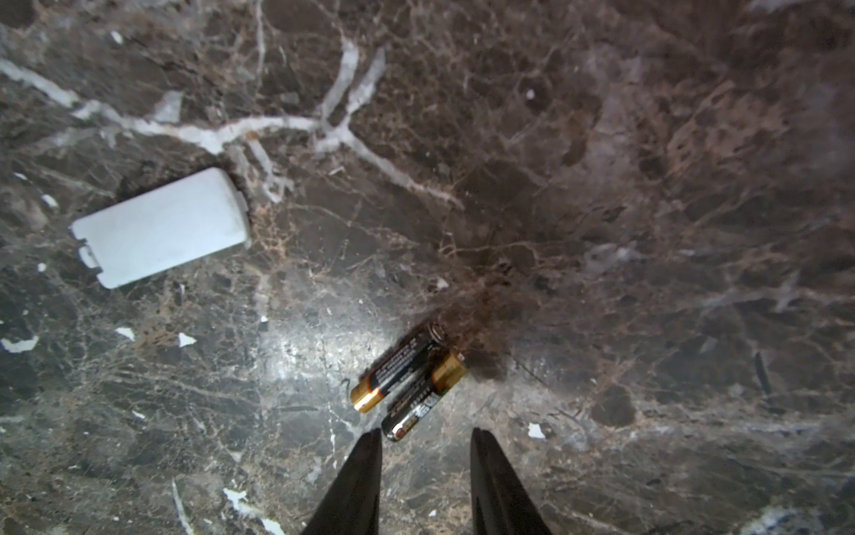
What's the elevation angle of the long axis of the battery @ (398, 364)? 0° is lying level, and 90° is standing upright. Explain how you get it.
Ends: right (440, 326); left (353, 405)
Axis, left to right (right, down, forward): x=0.75, y=-0.65, z=-0.06
Up: x=-0.10, y=0.24, z=-0.96
Result: 10°
